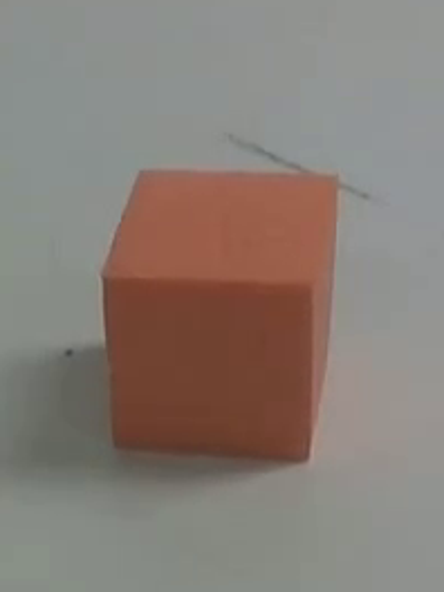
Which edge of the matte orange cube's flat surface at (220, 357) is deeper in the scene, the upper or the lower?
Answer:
The lower edge
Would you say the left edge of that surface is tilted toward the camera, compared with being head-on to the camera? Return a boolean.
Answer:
False
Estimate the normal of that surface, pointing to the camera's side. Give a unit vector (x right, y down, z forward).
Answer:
(-0.15, 0.55, -0.82)
